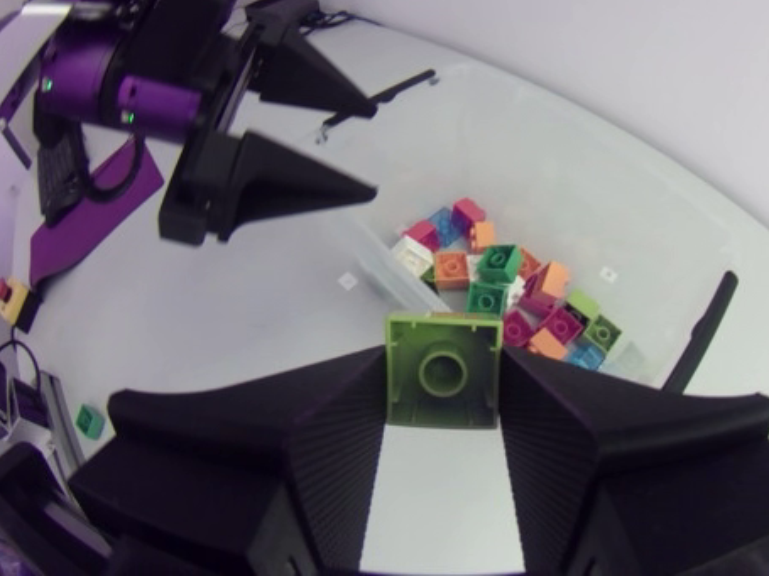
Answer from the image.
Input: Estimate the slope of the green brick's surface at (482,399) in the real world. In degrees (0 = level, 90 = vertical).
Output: 30°.
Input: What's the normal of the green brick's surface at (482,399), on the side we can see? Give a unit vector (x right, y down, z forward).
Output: (-0.18, 0.03, -0.98)
